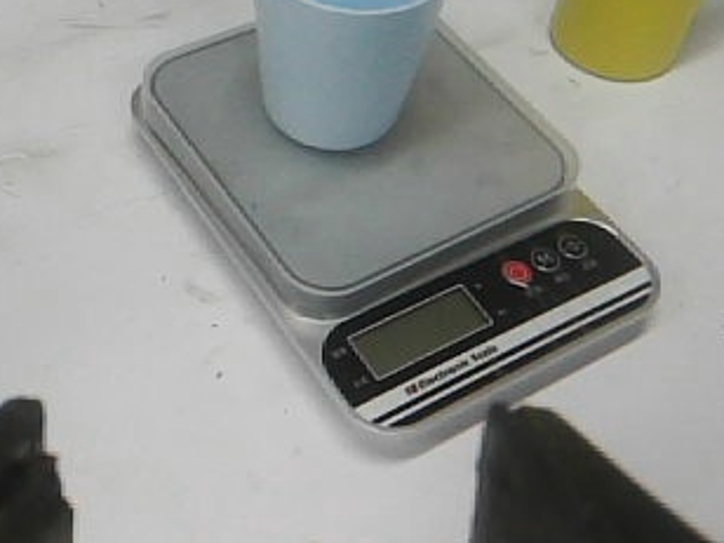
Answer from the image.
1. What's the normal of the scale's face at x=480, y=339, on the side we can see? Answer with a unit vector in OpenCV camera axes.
[0.22, -0.48, -0.85]
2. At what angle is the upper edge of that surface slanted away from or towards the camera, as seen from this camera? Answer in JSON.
{"direction": "away", "degrees": 27}
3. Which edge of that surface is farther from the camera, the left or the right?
Right.
